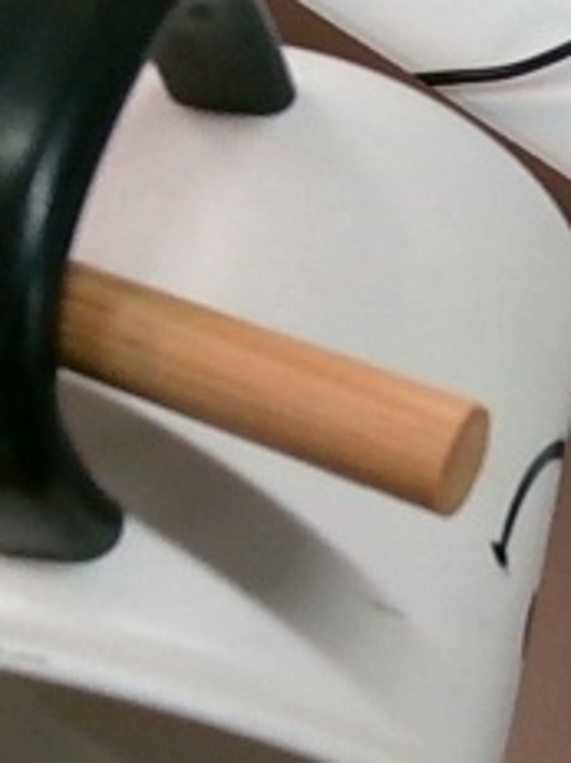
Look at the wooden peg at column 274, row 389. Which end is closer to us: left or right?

right

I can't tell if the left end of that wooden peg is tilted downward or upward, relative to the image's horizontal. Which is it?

up

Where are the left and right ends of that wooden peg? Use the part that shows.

column 53, row 300 and column 480, row 471

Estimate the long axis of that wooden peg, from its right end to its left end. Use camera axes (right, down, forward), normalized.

x=-0.86, y=-0.35, z=0.38

